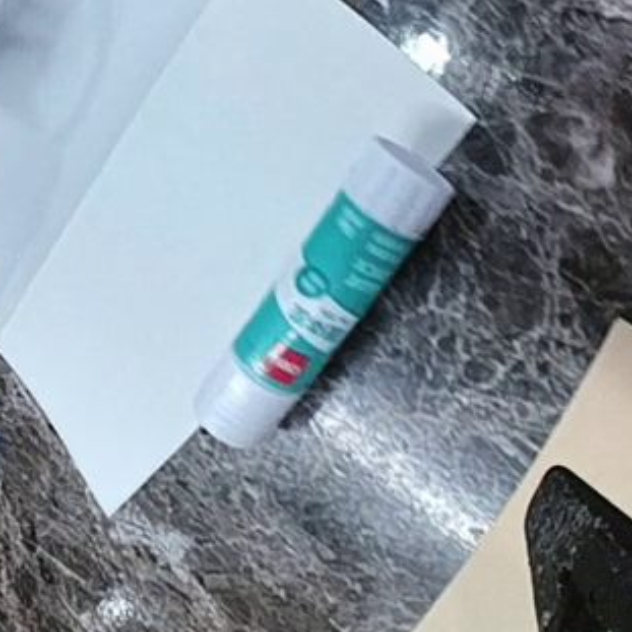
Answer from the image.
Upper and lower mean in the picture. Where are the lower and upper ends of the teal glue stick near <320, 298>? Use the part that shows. <218, 438> and <417, 155>
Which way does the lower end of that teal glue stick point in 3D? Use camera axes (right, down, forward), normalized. (-0.53, 0.75, 0.40)
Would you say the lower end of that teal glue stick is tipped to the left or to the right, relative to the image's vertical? Left
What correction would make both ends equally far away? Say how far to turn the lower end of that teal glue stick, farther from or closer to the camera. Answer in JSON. {"turn": "closer", "degrees": 24}
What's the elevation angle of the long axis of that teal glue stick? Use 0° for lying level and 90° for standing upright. 1 degree
